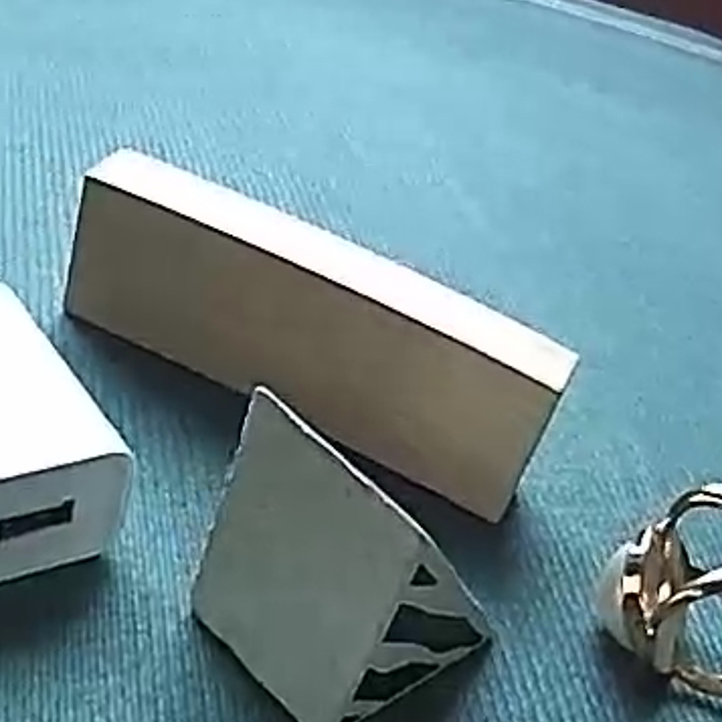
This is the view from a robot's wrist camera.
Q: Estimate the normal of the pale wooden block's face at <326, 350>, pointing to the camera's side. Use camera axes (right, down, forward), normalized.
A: [-0.34, 0.40, -0.85]
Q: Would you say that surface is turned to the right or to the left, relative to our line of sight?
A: left
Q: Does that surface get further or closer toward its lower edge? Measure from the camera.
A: further
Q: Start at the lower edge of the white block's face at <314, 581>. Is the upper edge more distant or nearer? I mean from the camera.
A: nearer
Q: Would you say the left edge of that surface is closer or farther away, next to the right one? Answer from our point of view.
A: farther away
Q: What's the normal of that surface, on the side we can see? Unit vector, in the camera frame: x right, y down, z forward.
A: [-0.67, 0.18, -0.72]
